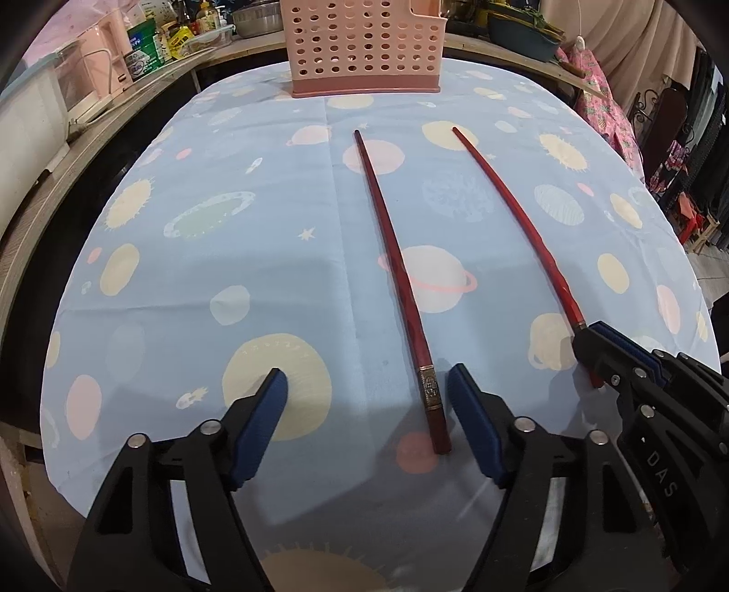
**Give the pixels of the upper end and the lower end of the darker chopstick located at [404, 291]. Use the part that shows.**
[355, 130] and [443, 454]

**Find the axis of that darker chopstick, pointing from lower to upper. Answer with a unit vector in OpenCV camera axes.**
x=-0.17, y=-0.87, z=0.47

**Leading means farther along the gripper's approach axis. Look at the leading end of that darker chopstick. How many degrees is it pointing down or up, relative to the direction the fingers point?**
Up by 46 degrees

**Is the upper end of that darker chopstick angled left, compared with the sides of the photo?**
Yes

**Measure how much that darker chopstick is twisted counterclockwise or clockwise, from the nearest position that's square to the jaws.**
Counterclockwise by 13 degrees

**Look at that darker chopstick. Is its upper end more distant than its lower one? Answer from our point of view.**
Yes

